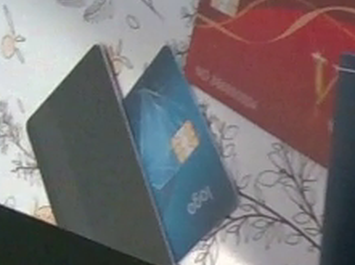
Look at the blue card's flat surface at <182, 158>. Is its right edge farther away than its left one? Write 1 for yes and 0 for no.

0

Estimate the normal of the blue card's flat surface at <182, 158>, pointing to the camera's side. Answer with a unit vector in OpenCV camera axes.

(-0.84, -0.04, -0.55)

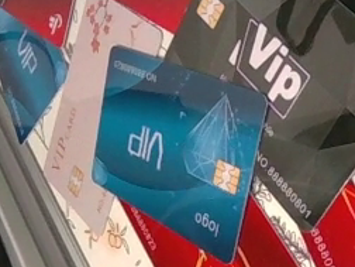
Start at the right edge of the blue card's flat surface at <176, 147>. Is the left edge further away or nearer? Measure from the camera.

Further away.

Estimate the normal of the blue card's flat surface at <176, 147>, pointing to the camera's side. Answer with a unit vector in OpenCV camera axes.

(-0.78, -0.03, -0.63)

